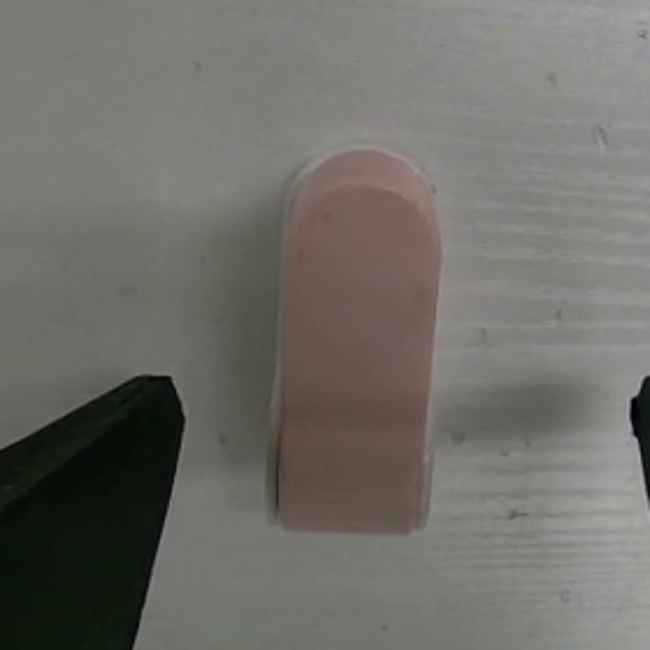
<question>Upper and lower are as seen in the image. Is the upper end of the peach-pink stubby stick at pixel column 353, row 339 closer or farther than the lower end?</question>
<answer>closer</answer>
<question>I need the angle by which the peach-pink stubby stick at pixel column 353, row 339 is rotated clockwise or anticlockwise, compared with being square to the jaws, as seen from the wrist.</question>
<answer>8 deg clockwise</answer>
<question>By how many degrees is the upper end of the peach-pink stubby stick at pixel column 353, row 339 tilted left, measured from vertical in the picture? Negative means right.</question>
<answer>-5</answer>
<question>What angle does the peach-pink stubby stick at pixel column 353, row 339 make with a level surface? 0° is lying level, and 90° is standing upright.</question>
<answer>9 deg</answer>
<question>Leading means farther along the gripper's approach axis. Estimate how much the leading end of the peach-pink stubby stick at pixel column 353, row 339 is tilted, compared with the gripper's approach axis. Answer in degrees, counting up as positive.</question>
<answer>59</answer>
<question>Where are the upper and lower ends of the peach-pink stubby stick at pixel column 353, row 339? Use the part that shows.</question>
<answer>column 369, row 150 and column 338, row 531</answer>
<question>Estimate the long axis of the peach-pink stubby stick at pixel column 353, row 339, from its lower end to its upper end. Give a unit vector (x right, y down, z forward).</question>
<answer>(0.06, -0.92, -0.38)</answer>
